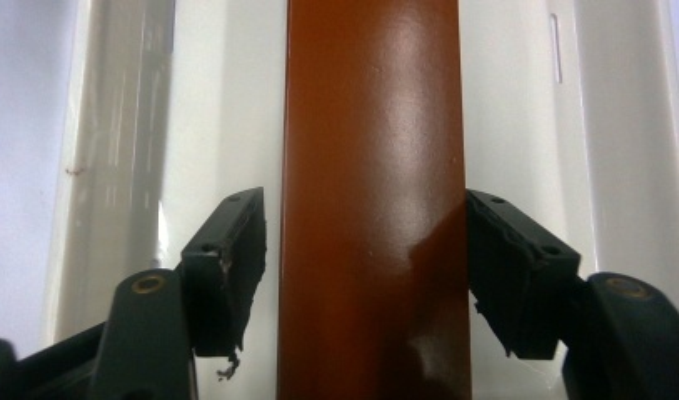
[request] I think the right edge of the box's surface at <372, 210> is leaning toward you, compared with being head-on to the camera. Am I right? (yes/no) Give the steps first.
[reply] Normal (right, down, forward): x=0.10, y=-0.10, z=-0.99
Result: No.
